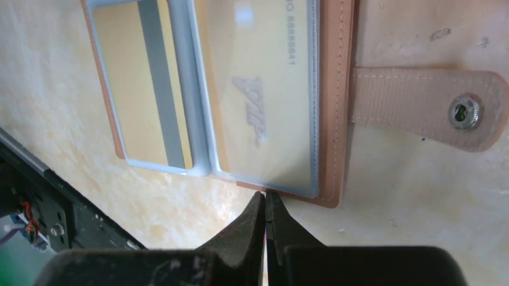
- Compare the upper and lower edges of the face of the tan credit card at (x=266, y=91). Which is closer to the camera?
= The upper edge.
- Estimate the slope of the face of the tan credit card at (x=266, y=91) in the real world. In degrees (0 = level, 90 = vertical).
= 0°.
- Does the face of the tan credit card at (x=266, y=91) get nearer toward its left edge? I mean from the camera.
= No.
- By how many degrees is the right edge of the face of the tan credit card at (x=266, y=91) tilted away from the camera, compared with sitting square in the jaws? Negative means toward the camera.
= -29
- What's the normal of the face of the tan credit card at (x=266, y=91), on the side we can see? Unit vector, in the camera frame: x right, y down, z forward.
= [-0.53, 0.30, -0.79]
